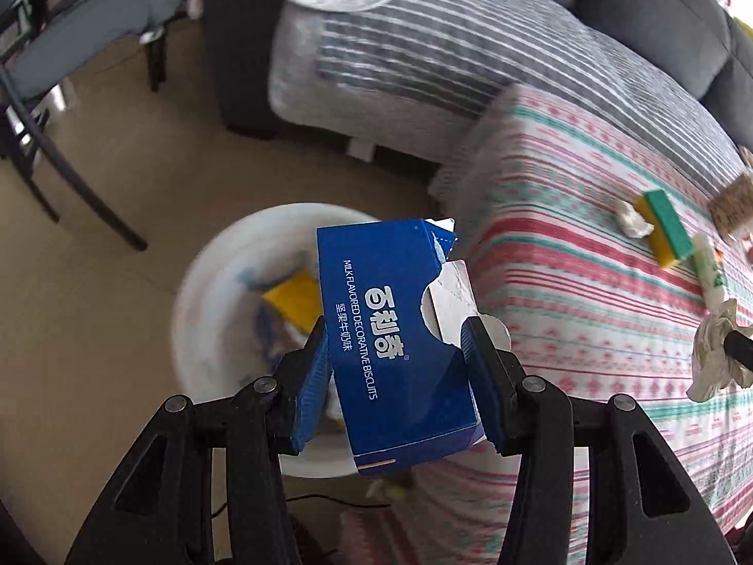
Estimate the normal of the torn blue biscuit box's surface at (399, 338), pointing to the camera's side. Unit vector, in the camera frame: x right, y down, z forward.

x=0.07, y=-0.43, z=-0.90

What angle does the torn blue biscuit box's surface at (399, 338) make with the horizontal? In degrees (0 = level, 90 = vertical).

5°

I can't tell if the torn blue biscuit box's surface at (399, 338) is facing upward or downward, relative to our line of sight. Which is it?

upward

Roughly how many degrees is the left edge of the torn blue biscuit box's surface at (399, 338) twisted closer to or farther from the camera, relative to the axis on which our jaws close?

closer to the camera by 7°

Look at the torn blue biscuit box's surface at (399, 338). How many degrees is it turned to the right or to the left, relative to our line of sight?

to the right by 8°

